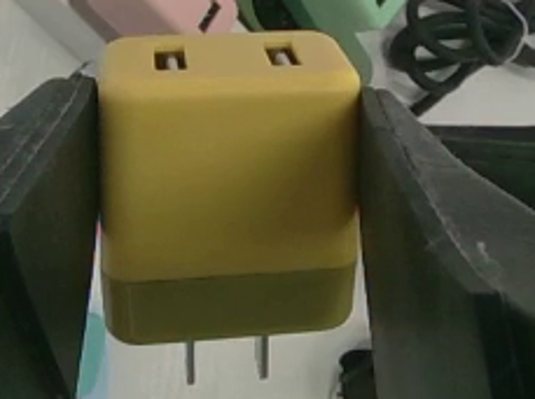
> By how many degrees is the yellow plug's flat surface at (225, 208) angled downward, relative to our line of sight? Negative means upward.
32
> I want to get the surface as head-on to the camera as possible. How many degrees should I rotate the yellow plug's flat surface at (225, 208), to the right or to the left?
turn it to the left by 7°
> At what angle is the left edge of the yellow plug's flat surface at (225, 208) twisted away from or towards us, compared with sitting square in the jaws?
towards us by 9°
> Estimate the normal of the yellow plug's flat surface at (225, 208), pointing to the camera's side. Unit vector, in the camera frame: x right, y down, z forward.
x=0.15, y=0.51, z=-0.85
